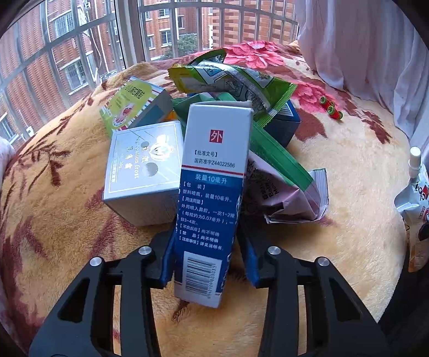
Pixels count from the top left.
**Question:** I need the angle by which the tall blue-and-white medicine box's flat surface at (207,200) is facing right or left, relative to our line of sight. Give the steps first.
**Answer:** Normal (right, down, forward): (-0.14, 0.11, -0.98)
Result: Left by 11°

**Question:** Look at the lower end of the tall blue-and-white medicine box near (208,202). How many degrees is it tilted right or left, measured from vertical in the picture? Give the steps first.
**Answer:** Ends: lower (196,306); upper (220,98)
Result: Left by 7°

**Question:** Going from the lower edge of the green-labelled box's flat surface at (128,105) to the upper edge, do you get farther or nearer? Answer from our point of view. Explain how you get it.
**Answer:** Normal (right, down, forward): (-0.35, -0.34, -0.87)
Result: Farther

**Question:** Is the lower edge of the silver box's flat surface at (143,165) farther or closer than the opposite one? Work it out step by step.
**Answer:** Normal (right, down, forward): (0.13, -0.50, -0.86)
Result: Closer

